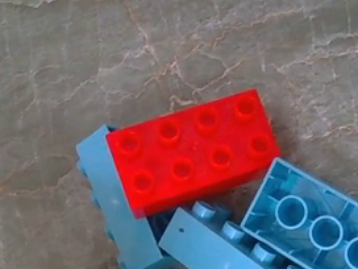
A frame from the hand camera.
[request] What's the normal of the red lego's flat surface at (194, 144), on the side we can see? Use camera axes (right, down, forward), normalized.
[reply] (0.02, -0.28, -0.96)
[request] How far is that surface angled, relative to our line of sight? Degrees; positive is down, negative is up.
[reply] -15
